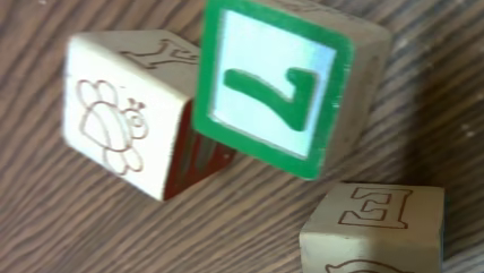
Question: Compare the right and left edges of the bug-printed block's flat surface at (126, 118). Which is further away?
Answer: The left edge.

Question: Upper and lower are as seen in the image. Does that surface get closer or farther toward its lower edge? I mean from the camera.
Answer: Farther.

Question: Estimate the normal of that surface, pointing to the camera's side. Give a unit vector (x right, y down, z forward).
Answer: (-0.54, 0.28, -0.79)

